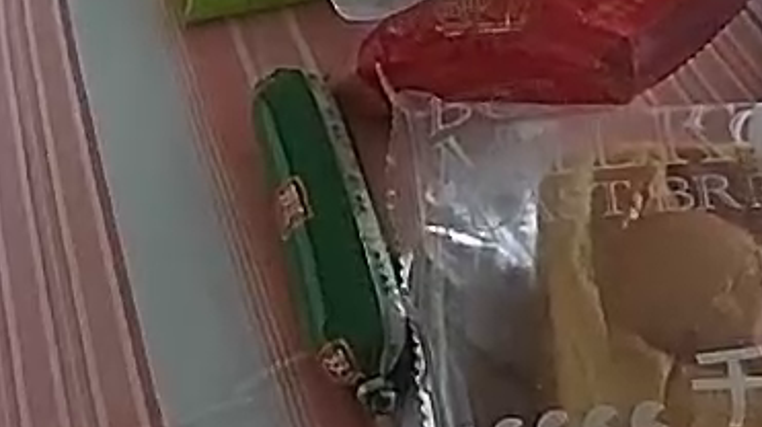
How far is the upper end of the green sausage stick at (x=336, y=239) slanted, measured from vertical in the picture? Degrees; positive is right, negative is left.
-16
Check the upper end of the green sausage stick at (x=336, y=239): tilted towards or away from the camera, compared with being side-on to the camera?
Away from the camera
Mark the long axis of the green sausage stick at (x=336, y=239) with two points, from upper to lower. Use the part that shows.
(x=287, y=66) and (x=385, y=412)
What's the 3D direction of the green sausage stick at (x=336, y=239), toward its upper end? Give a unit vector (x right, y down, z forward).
(-0.23, -0.74, 0.63)
